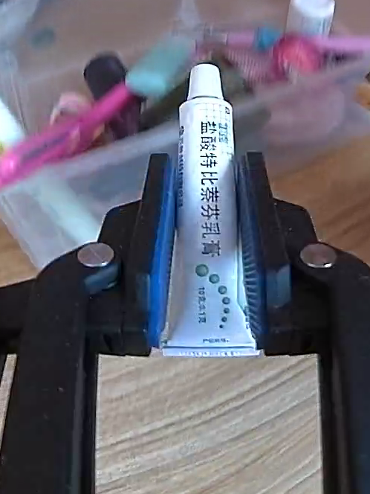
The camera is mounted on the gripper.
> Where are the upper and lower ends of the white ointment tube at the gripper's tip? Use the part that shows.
(203,63) and (212,357)
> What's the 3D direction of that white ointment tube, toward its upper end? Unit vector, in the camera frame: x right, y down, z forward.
x=-0.01, y=-0.98, z=0.20
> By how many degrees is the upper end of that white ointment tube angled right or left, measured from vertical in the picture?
2° left
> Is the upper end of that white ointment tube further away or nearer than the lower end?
further away
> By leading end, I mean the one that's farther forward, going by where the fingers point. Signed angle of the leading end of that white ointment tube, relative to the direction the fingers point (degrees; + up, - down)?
39
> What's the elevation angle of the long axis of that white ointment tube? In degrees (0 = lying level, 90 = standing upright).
15°
